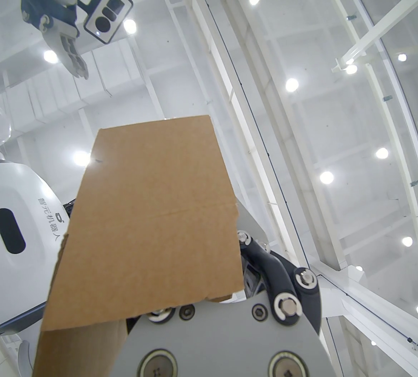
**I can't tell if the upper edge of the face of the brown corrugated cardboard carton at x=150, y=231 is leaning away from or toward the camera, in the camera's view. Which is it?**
Away.

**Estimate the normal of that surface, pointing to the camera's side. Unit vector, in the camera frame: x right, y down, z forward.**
x=0.02, y=-0.57, z=-0.82

